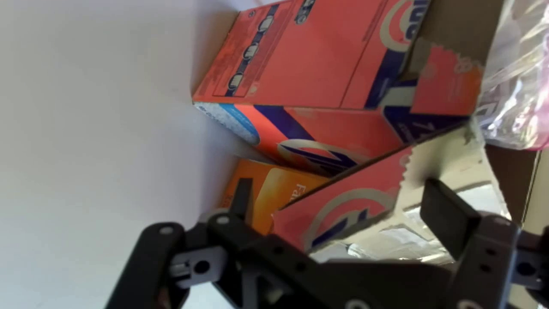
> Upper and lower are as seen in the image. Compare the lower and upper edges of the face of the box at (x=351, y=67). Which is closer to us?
Lower.
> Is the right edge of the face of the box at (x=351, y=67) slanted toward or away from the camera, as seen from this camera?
Toward.
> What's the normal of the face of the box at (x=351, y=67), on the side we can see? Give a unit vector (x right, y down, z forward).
(-0.60, -0.46, -0.66)
